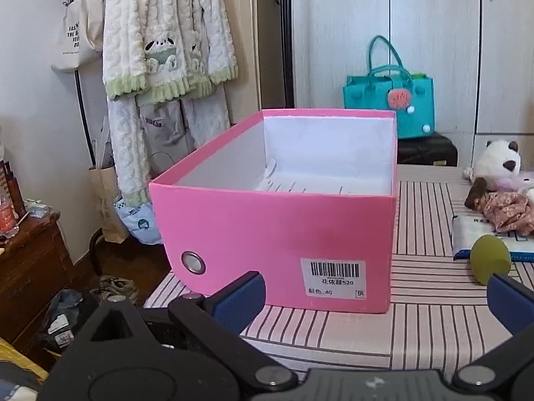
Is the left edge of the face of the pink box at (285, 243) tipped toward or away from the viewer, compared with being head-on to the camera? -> Away from the viewer.
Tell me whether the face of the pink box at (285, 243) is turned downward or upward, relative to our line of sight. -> Downward.
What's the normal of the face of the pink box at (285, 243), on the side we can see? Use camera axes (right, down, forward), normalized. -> x=-0.32, y=0.45, z=-0.83
